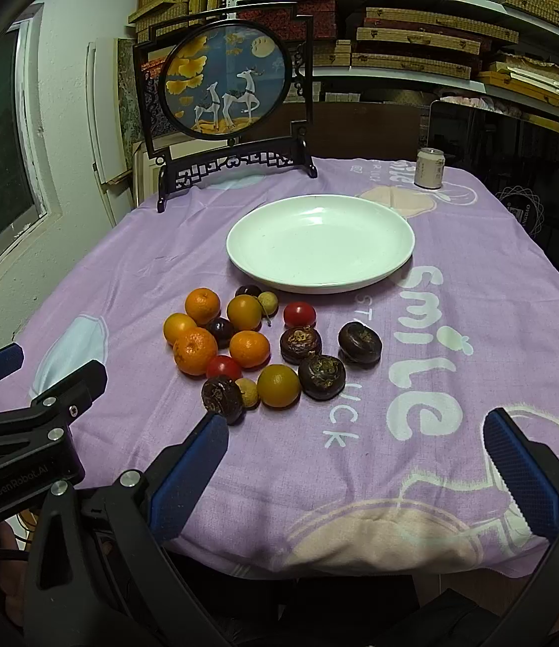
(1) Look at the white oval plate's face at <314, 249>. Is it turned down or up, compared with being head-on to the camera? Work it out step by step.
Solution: Normal (right, down, forward): x=-0.12, y=-0.70, z=-0.70
Result: Up.
